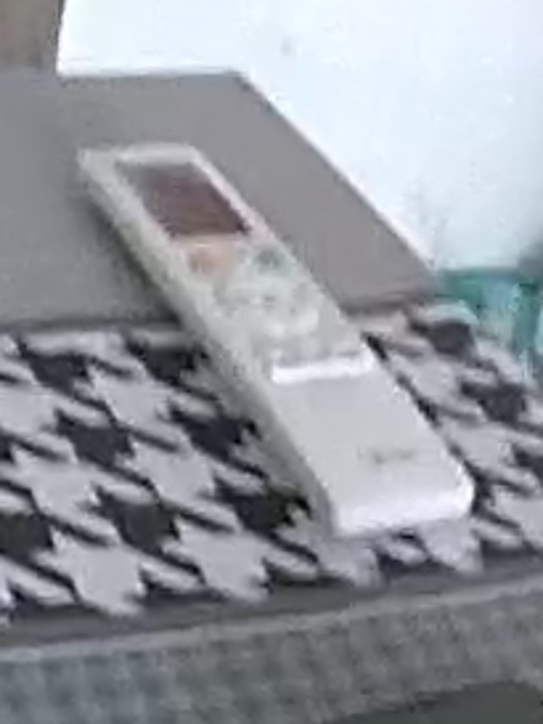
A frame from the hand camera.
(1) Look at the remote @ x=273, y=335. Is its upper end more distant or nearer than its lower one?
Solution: More distant.
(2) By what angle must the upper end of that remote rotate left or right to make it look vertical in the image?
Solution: Turn it 38° right.
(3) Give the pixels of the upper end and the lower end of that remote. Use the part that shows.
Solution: x=103, y=128 and x=432, y=550
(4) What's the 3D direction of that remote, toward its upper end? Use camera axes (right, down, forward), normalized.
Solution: (-0.47, -0.57, 0.68)
